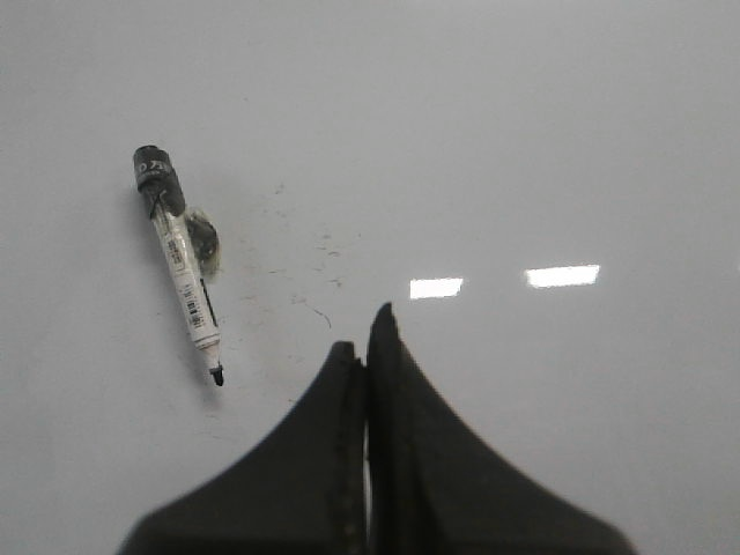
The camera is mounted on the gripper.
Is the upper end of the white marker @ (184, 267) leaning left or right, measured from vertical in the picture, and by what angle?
Left by 17°

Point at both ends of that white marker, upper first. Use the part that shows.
(146, 146) and (221, 385)

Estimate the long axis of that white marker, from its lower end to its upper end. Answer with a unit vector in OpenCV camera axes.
[-0.32, -0.95, 0.04]

